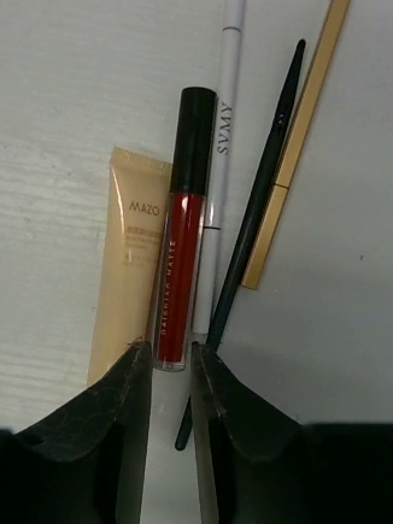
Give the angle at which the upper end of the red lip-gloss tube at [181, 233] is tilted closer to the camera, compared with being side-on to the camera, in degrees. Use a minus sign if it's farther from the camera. -4
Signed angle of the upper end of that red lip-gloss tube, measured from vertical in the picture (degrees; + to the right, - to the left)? 7
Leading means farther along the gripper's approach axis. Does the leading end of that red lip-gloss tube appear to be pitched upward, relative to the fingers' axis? Yes.
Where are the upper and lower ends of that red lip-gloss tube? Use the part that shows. [199, 87] and [165, 370]
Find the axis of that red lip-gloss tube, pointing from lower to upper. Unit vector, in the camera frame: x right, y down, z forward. x=0.12, y=-0.99, z=0.00
